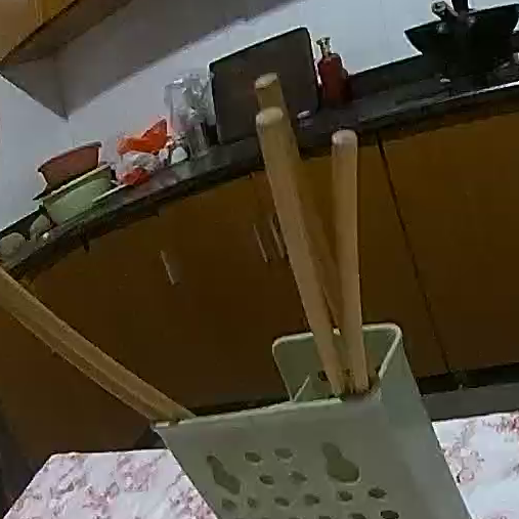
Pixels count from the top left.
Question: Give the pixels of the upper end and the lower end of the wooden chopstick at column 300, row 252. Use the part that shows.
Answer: column 272, row 107 and column 340, row 394

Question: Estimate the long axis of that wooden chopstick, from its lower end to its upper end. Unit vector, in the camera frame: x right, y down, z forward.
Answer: x=-0.23, y=-0.68, z=-0.69

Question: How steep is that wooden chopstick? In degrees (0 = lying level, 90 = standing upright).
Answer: 59 deg.

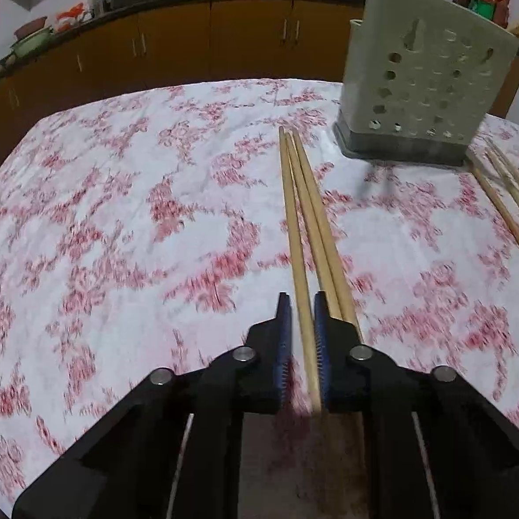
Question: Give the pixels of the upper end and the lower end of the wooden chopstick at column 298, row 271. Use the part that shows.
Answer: column 281, row 127 and column 317, row 413

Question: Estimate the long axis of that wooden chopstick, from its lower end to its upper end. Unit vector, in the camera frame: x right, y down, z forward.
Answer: x=-0.03, y=-0.85, z=0.53

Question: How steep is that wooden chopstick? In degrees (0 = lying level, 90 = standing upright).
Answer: 0 deg.

